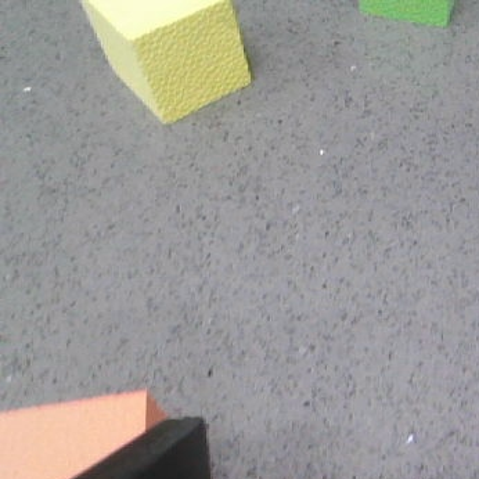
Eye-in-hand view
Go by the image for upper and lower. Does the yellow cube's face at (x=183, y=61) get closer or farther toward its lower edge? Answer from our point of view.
Farther.
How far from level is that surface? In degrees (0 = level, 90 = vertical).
89 degrees.
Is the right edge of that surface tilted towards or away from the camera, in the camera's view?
Away from the camera.
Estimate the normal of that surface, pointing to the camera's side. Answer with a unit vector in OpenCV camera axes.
(0.52, 0.62, -0.59)
